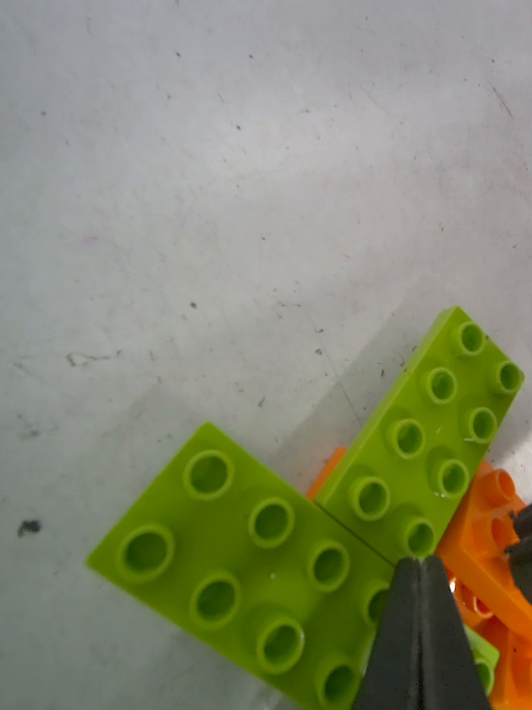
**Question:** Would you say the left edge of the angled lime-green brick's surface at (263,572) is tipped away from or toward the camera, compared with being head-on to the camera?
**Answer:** Toward.

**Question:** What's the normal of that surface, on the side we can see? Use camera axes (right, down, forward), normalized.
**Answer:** [0.17, -0.13, -0.98]

